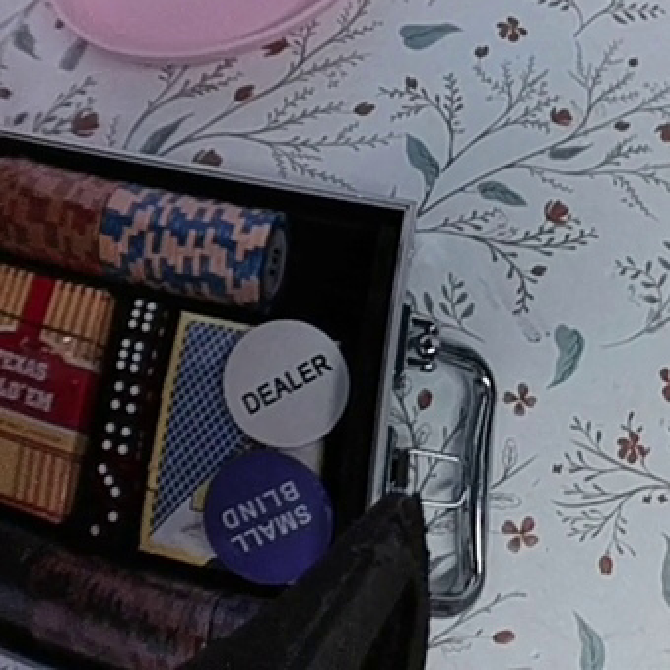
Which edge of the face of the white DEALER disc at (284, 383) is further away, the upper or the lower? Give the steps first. Normal (right, down, forward): [-0.10, -0.28, -0.95]
Result: upper
